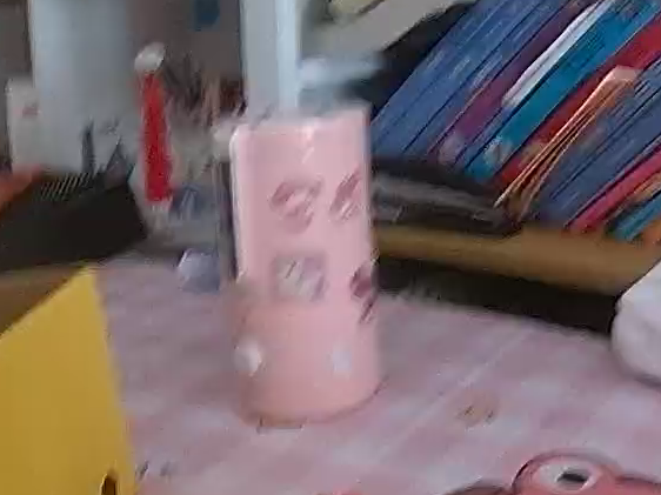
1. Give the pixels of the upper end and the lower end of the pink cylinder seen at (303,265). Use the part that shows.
(292,110) and (320,420)
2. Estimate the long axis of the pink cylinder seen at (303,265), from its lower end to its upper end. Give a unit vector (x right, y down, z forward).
(-0.09, -0.96, -0.27)
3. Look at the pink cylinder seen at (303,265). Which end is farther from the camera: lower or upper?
lower
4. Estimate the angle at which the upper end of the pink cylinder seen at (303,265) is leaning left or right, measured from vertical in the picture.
5 degrees left
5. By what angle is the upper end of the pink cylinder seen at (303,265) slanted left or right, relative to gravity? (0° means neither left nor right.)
1 degree left
